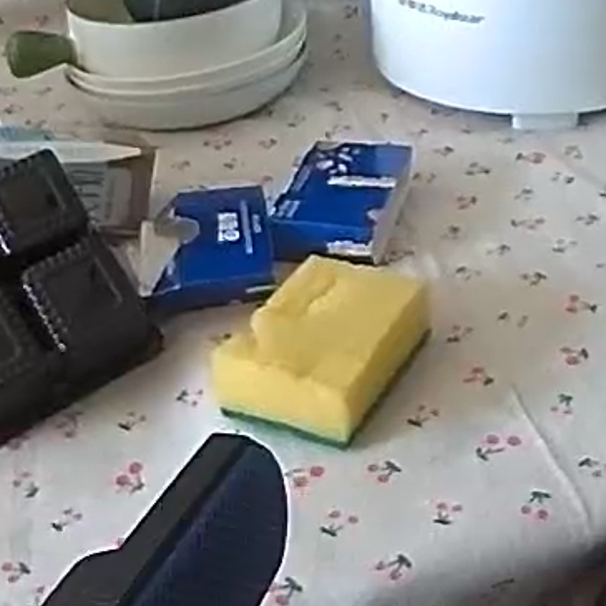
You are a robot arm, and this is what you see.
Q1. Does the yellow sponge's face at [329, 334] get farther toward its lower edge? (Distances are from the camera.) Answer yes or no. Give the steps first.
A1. Normal (right, down, forward): (-0.12, -0.83, -0.54)
Result: no

